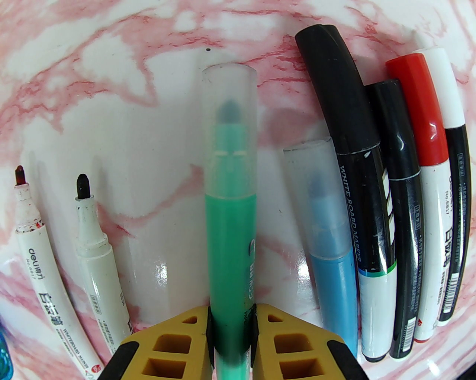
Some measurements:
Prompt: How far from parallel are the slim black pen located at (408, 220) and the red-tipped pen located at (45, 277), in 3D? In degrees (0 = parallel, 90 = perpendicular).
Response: 17 deg.

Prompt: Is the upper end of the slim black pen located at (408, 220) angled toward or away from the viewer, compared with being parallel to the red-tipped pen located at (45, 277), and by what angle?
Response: 13 deg toward.

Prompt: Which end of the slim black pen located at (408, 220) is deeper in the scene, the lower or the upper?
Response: Lower.

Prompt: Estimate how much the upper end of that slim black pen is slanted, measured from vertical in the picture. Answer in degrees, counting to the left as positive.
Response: 3

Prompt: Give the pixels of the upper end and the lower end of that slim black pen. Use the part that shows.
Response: (380, 81) and (396, 358)

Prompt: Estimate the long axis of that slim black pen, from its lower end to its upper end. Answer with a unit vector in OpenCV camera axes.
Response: x=-0.35, y=-0.91, z=-0.23

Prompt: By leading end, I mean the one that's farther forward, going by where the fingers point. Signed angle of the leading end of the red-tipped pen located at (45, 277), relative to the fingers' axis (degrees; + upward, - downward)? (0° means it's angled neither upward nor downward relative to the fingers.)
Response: 74

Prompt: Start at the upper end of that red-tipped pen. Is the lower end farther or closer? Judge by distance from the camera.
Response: Farther.

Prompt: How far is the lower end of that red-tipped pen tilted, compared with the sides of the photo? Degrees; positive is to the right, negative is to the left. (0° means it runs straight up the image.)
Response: 20

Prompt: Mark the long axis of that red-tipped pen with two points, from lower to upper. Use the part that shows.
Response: (98, 377) and (20, 165)

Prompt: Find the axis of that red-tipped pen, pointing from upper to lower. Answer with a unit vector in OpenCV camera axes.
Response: x=0.06, y=0.98, z=0.19

